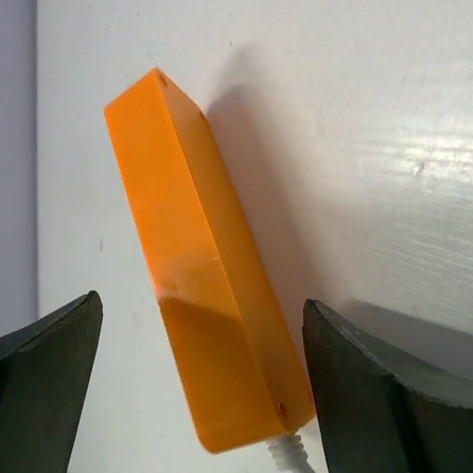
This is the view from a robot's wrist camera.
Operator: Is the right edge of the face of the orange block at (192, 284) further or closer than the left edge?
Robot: Closer
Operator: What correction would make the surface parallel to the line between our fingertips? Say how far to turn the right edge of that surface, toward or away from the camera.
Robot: Turn it 30 degrees away from the camera
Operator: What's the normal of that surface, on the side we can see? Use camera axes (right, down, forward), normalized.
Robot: [-0.47, -0.10, -0.88]
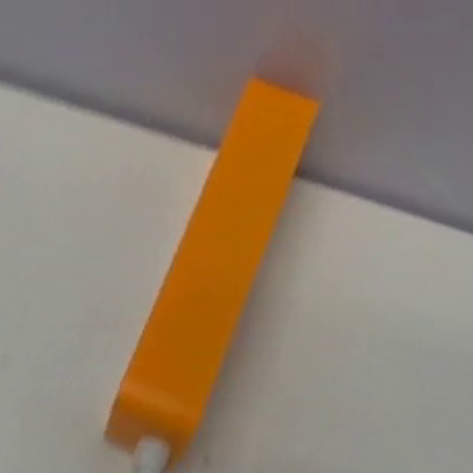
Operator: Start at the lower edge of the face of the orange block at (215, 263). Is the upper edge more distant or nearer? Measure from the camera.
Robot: More distant
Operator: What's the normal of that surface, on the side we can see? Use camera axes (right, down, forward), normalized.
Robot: [0.27, -0.53, -0.80]
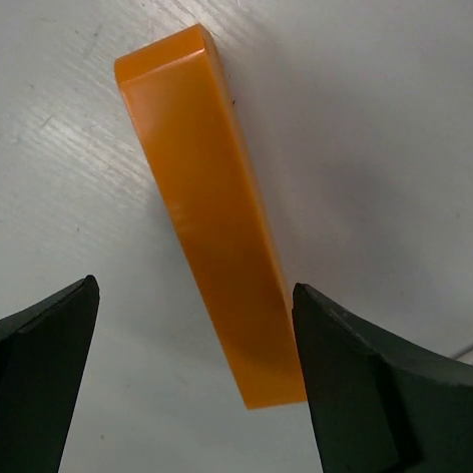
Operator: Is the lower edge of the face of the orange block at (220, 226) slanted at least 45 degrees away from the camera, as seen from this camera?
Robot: No
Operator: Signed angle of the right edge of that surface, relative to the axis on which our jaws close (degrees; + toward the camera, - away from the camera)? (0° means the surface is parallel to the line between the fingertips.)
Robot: 3
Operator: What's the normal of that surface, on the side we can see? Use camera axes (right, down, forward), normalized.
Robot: [-0.01, 0.39, -0.92]
